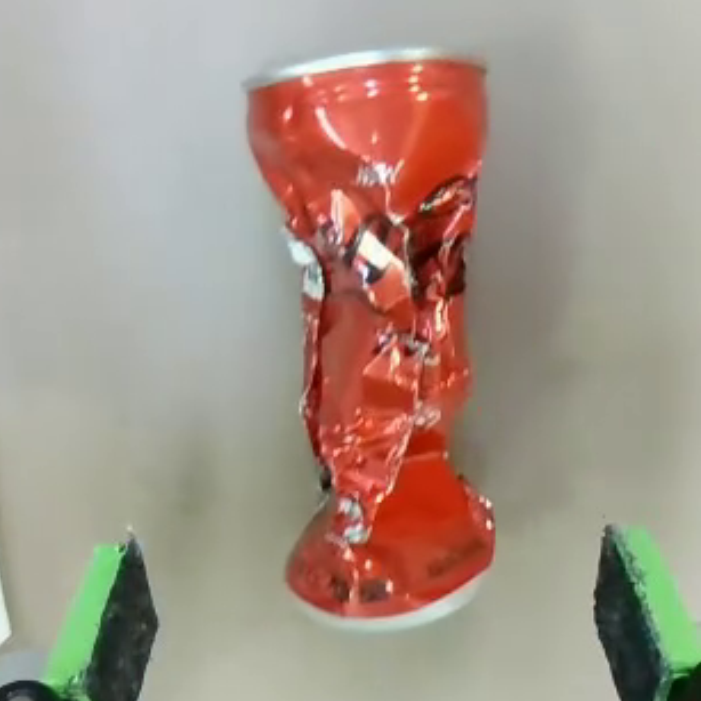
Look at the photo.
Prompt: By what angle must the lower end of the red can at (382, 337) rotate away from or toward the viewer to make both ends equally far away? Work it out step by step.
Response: Ends: lower (410, 618); upper (351, 56)
Axis, upper to lower (right, down, forward): x=0.11, y=0.95, z=0.30
Result: Turn it toward the viewer by 19 degrees.

